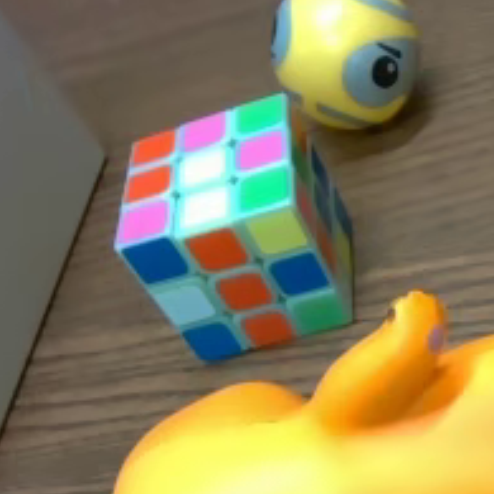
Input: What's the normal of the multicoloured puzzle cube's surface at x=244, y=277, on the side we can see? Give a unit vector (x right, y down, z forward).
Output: [-0.03, 0.66, -0.75]
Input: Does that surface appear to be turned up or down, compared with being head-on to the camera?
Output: down
